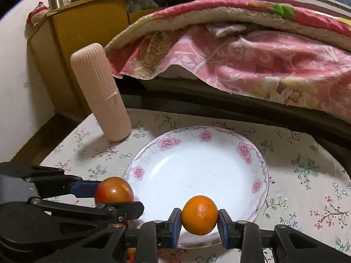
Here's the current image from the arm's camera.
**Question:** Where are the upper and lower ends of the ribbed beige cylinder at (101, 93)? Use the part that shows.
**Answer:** (84, 47) and (122, 139)

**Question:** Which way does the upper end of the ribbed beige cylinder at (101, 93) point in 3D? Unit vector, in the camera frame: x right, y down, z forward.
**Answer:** [-0.17, -0.76, -0.62]

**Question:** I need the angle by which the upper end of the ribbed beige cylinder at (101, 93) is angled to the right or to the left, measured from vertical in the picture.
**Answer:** Left by 22°.

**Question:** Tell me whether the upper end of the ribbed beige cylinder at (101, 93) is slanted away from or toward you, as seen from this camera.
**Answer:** Toward.

